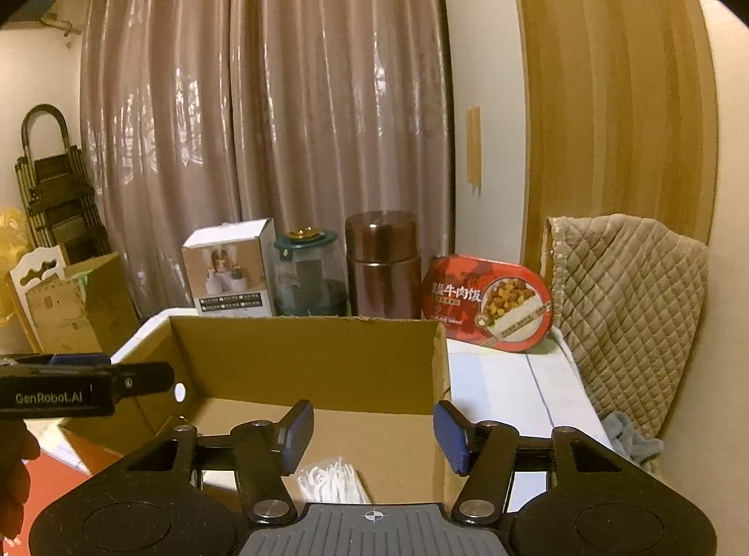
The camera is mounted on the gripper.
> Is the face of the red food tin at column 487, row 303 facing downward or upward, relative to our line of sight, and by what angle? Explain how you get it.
Normal (right, down, forward): (-0.51, 0.08, -0.86)
Result: down by 8 degrees
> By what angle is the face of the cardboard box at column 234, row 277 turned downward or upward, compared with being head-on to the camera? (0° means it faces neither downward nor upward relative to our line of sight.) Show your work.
Normal (right, down, forward): (0.10, 0.35, -0.93)
Result: down by 21 degrees
